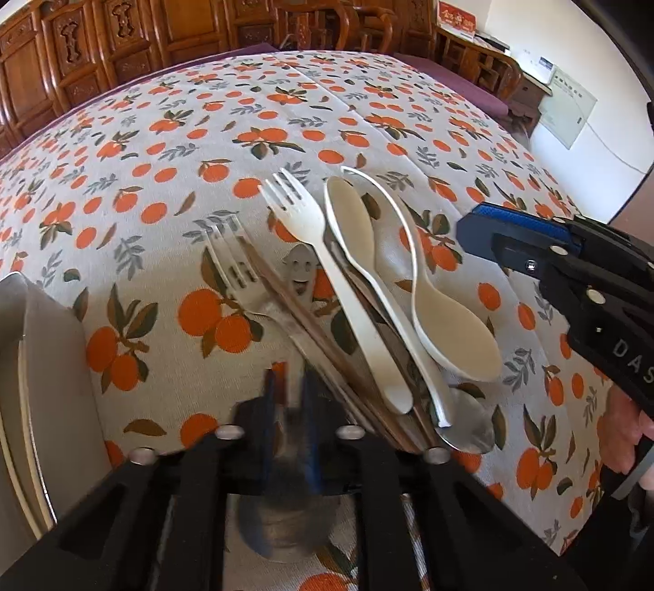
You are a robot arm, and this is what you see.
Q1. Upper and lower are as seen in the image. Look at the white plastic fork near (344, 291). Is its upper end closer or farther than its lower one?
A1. Farther.

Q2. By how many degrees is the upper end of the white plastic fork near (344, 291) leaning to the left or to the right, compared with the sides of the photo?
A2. To the left by 28 degrees.

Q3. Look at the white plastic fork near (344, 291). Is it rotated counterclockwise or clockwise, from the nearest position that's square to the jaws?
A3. Counterclockwise.

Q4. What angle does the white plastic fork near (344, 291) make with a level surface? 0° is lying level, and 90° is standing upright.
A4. 0 degrees.

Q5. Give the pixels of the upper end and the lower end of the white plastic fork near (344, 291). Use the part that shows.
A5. (274, 172) and (405, 413)

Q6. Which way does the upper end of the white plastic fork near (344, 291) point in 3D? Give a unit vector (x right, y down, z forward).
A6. (-0.43, -0.83, 0.36)

